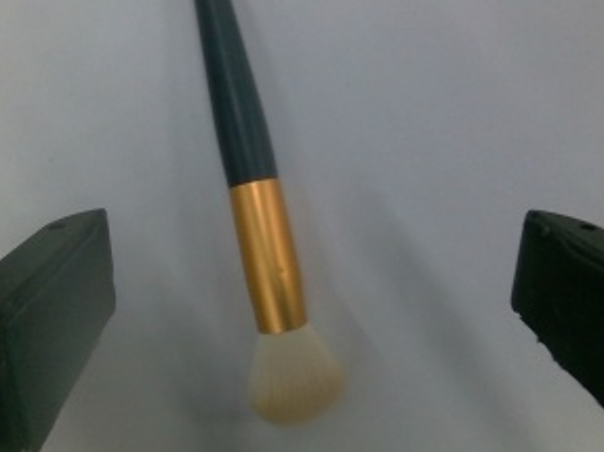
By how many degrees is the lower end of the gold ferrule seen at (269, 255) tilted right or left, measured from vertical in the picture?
right by 11°

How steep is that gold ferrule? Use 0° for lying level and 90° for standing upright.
5°

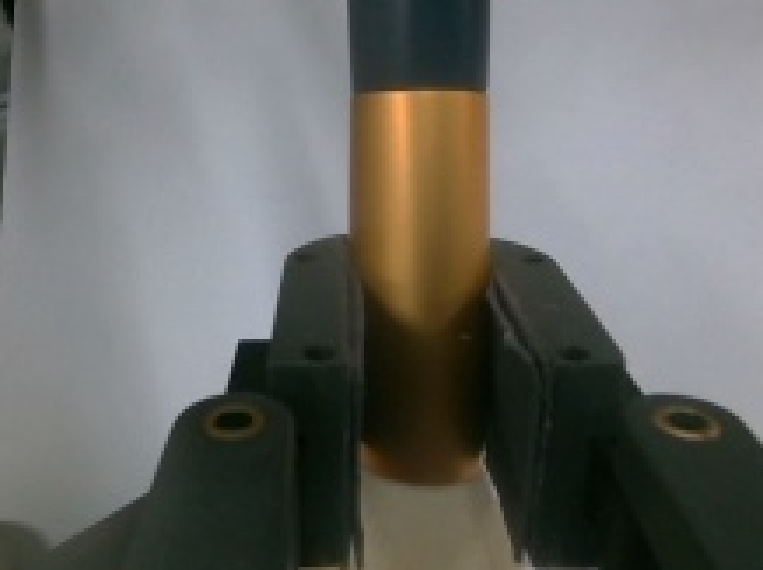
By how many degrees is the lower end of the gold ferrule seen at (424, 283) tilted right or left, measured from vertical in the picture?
right by 3°

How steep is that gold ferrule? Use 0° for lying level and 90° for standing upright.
50°

